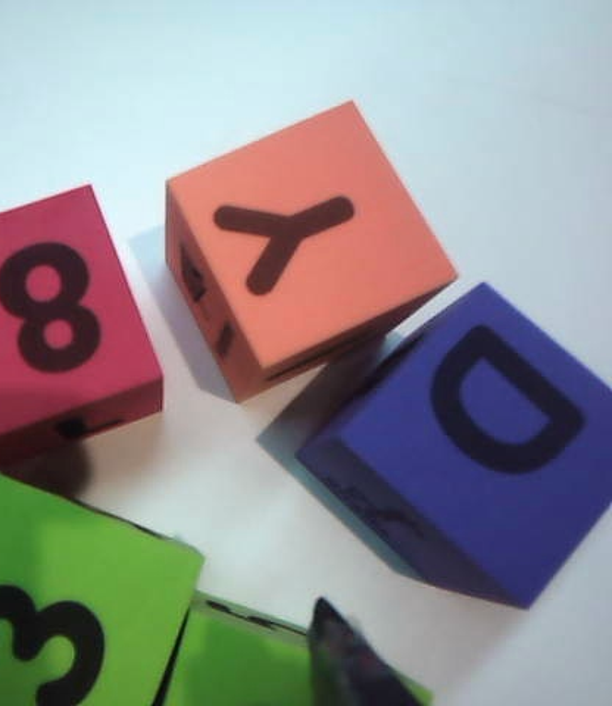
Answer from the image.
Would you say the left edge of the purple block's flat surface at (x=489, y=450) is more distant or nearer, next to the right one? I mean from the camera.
Nearer
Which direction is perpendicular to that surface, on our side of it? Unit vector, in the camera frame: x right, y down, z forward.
[0.19, -0.25, -0.95]
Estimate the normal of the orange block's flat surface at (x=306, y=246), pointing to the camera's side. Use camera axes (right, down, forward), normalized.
[0.22, -0.25, -0.94]
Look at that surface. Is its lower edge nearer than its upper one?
Yes
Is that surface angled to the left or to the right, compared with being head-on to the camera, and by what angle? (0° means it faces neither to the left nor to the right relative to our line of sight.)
13 degrees to the right
